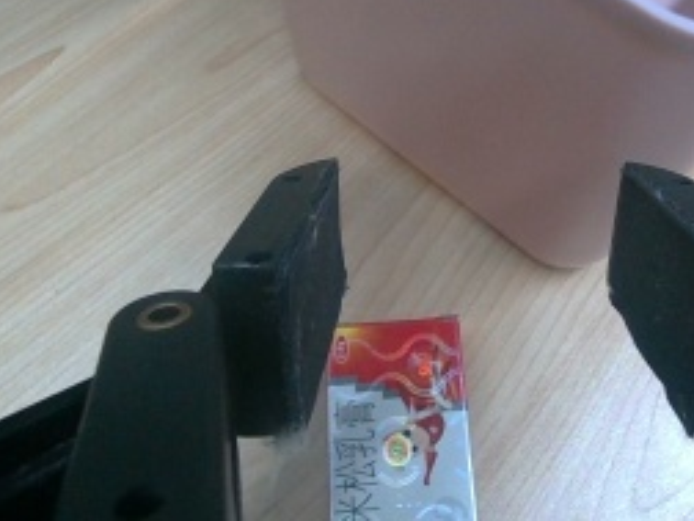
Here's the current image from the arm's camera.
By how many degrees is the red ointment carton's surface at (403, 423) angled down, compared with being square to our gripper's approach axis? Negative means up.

-44

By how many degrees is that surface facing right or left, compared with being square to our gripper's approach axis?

right by 4°

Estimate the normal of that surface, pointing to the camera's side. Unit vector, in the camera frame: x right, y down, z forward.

[-0.06, -0.34, -0.94]

